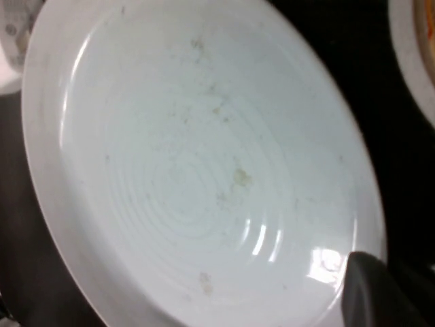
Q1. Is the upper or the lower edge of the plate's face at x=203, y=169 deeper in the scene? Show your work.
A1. Normal (right, down, forward): x=-0.62, y=0.31, z=-0.72
Result: the lower edge

